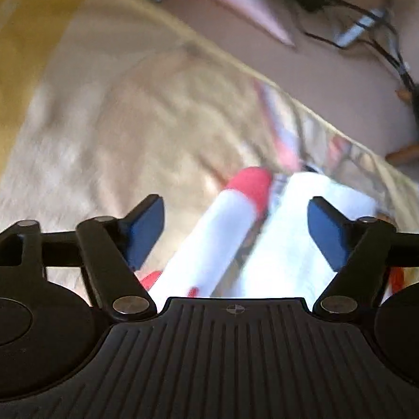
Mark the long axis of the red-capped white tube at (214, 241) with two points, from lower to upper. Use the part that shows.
(162, 312) and (265, 168)
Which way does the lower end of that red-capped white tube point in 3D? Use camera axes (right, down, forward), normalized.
(-0.51, 0.66, -0.54)
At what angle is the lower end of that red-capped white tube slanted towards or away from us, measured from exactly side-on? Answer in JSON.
{"direction": "towards", "degrees": 31}
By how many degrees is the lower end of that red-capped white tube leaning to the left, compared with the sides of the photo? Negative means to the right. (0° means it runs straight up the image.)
36
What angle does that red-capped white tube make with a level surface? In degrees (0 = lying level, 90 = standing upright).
0 degrees
